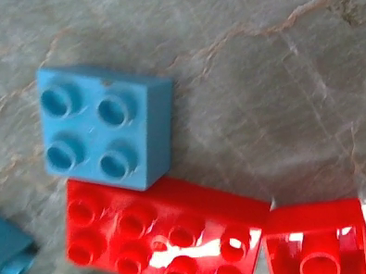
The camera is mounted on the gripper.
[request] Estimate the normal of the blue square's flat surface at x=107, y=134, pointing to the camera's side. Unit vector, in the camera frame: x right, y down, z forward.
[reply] x=-0.35, y=0.21, z=-0.91
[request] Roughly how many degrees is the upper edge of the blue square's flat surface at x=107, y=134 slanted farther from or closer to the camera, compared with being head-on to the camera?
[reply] 14° closer to the camera.
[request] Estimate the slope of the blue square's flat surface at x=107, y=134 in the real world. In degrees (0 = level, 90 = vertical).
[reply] 2°.
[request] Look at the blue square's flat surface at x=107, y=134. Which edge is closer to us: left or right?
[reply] The right edge.
